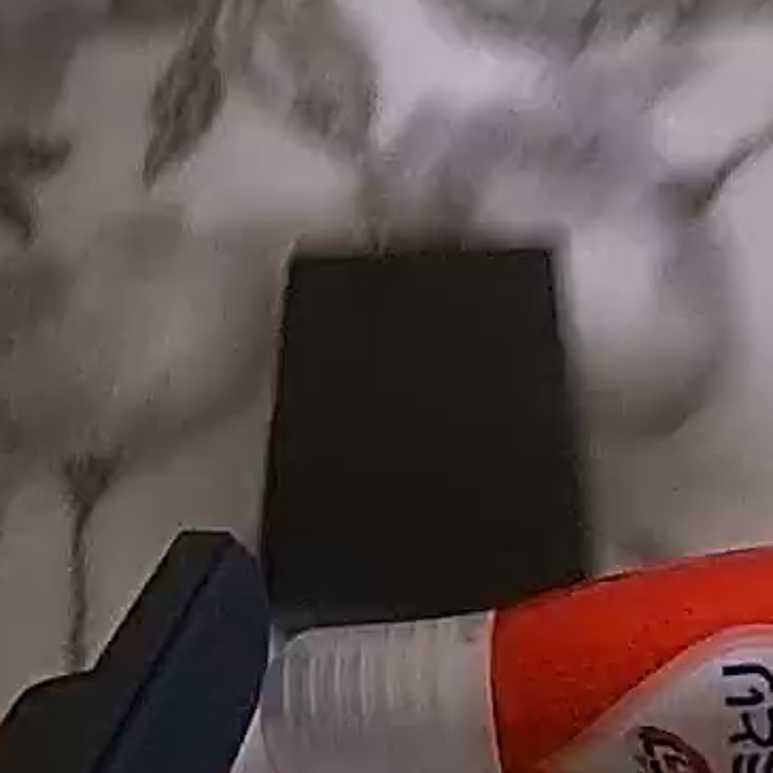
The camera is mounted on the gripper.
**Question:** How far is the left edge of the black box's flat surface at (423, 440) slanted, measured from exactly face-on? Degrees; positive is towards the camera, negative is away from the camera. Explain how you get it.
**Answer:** Normal (right, down, forward): (-0.13, -0.42, -0.90)
Result: -7

